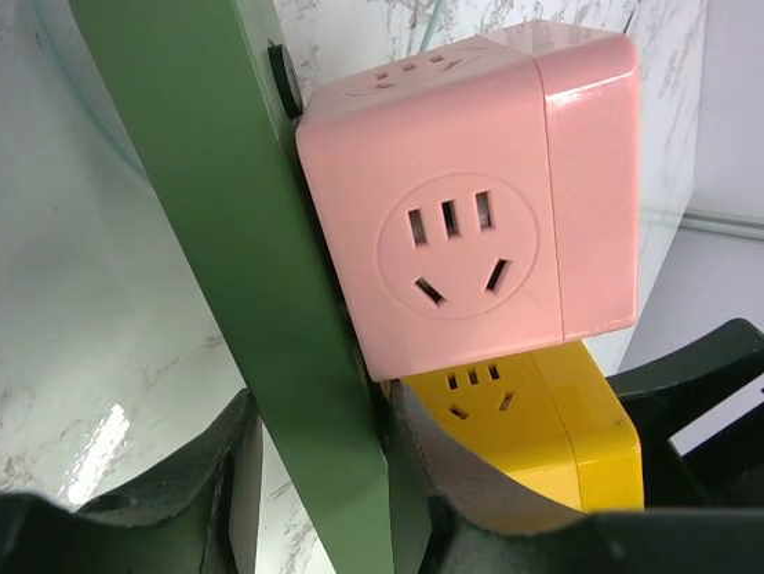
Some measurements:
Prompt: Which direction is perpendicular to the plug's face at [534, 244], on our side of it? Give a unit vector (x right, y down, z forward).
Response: x=0.04, y=0.46, z=-0.89

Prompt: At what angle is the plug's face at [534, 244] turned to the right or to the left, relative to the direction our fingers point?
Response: 2° to the left

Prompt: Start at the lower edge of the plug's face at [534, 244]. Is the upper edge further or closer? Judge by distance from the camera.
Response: Closer

